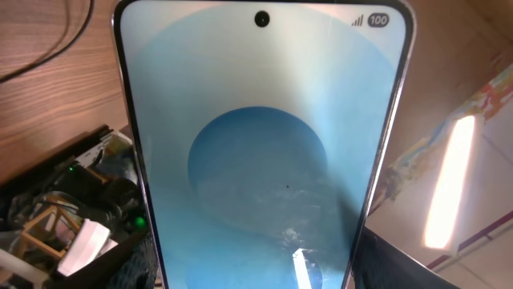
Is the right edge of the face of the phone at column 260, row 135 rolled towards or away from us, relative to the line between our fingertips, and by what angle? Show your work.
Normal (right, down, forward): (0.00, 0.41, -0.91)
Line between the fingertips: (1.00, 0.01, 0.00)
Result: 0°
